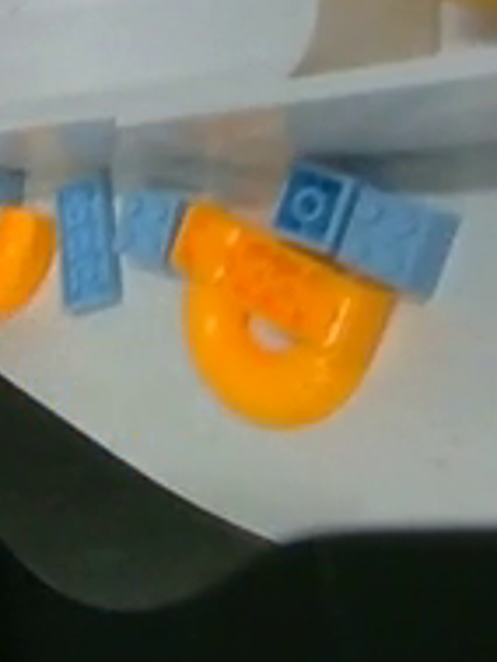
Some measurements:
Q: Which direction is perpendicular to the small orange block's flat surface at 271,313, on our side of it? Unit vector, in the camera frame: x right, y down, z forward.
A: (-0.70, 0.15, -0.70)
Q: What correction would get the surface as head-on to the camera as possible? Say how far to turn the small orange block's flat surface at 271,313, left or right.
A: Turn it right by 44°
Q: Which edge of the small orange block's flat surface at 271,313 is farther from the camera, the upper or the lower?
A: The lower edge
